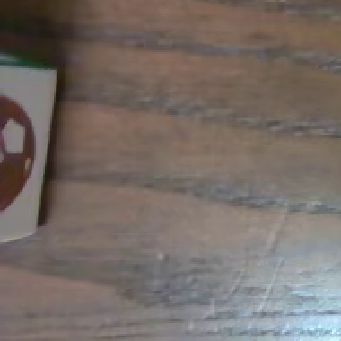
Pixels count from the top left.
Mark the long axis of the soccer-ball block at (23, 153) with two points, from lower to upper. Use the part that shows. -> (16, 242) and (28, 61)
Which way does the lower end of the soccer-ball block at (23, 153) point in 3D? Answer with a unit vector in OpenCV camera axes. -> (-0.15, 0.95, 0.28)
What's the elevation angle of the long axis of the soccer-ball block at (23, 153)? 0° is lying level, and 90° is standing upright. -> 3 degrees
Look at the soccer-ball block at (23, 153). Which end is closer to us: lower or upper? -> Upper
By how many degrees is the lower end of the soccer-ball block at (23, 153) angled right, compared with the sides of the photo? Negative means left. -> -4
